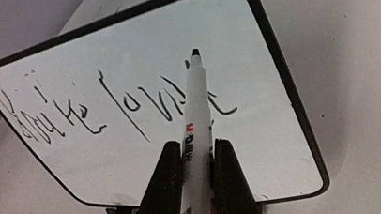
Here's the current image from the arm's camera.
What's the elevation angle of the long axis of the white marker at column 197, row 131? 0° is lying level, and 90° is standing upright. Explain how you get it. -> Ends: lower column 195, row 213; upper column 199, row 49
Axis, upper to lower (right, down, forward): x=-0.03, y=0.62, z=-0.79
Up: x=-0.49, y=-0.40, z=-0.77
Result: 22°
